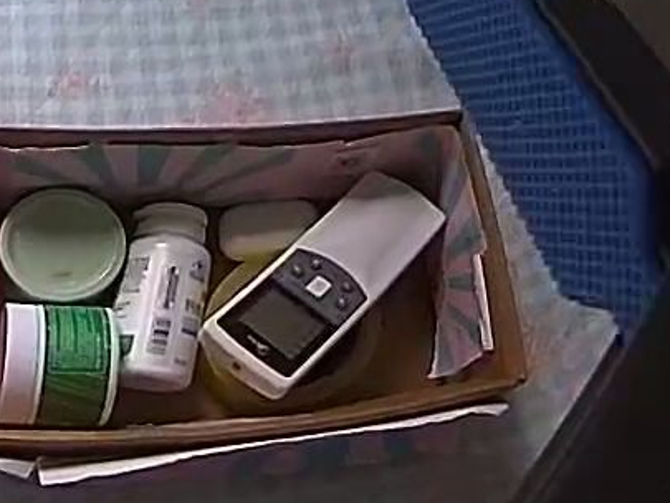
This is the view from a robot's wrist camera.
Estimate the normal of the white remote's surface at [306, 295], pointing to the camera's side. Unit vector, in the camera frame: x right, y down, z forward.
x=0.31, y=-0.53, z=-0.79
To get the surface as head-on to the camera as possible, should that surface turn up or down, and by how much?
Turn it down by 31 degrees.
